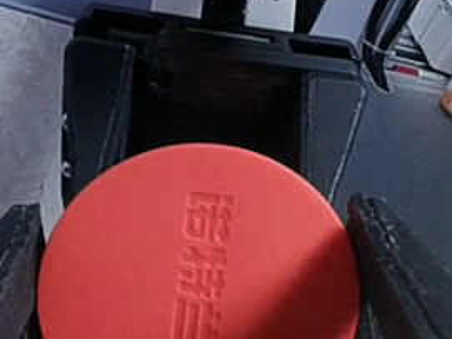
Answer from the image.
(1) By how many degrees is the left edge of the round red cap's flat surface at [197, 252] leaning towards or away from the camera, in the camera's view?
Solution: Towards by 1°.
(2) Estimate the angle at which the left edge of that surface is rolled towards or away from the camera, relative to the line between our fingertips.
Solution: Towards by 1°.
